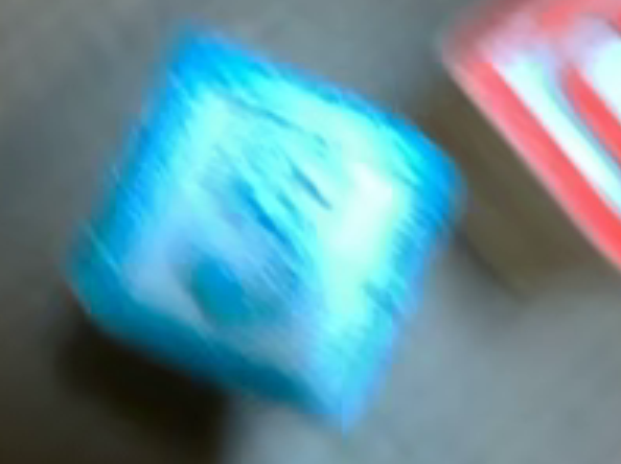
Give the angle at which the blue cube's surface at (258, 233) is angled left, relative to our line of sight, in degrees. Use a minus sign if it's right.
-4
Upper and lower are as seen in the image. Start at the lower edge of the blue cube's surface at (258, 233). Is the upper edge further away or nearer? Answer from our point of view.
further away
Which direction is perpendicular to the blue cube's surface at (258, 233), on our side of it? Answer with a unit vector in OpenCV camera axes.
[0.12, -0.16, -0.98]
